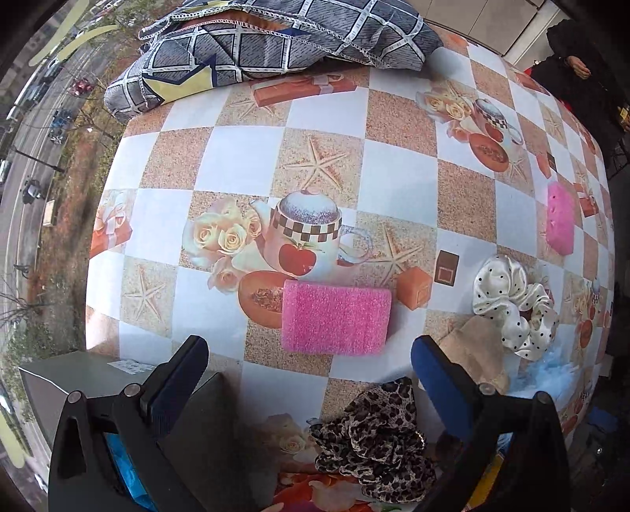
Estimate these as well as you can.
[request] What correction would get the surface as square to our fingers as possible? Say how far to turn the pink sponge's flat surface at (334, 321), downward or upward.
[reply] Turn it 11° downward
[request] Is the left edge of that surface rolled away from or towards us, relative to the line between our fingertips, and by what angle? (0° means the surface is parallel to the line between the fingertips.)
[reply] 1° away from us
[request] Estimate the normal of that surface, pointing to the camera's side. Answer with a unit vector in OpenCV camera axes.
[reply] x=0.01, y=0.01, z=-1.00
